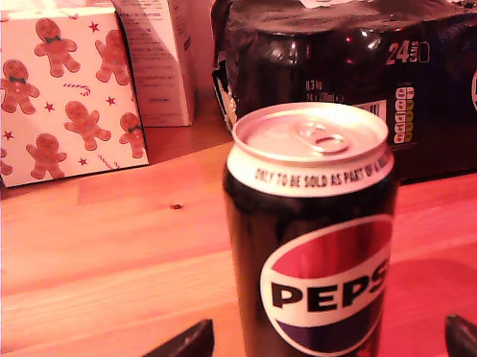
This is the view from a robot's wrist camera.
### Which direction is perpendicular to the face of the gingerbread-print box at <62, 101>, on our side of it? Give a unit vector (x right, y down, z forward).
[0.26, 0.42, -0.87]

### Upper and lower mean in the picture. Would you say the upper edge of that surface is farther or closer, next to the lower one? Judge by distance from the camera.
closer

